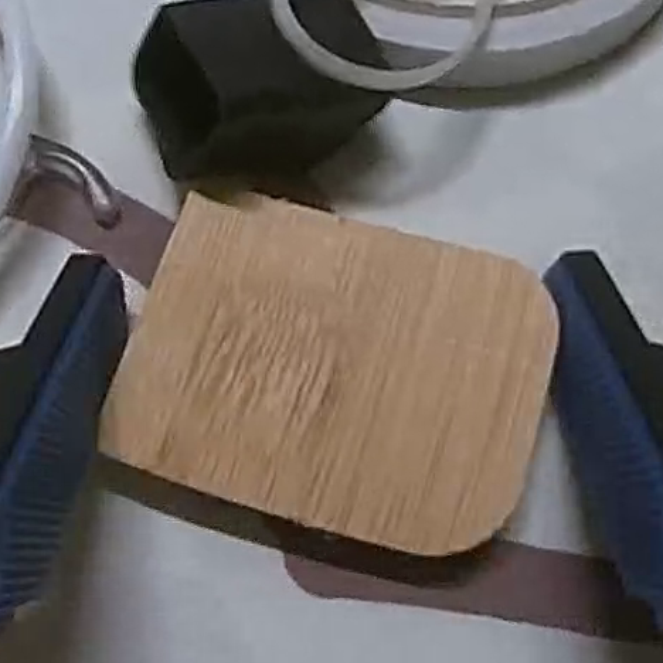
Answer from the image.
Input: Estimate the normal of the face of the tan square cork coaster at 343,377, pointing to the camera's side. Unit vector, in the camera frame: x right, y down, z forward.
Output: [-0.01, -0.22, -0.97]
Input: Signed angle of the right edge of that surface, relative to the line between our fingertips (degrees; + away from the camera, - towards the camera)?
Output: -2
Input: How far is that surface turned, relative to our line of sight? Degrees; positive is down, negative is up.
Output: -10
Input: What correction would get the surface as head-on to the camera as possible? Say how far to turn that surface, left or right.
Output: 0 degrees
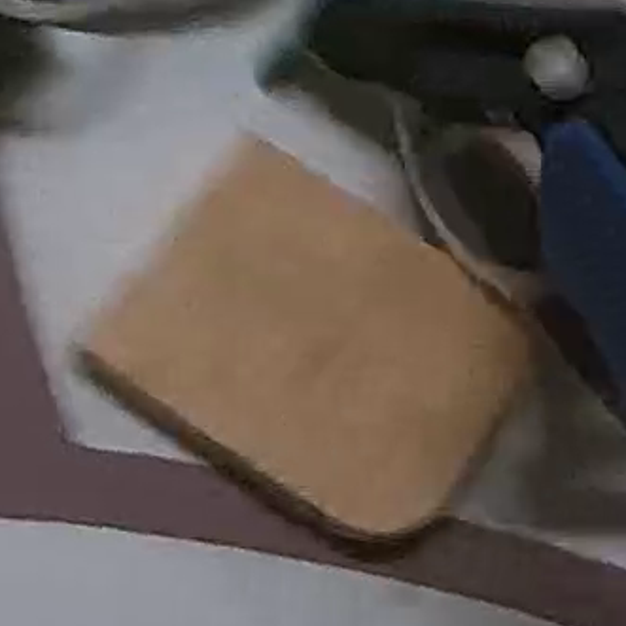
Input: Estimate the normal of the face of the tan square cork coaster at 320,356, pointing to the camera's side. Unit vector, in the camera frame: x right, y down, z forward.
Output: [0.20, -0.26, -0.95]
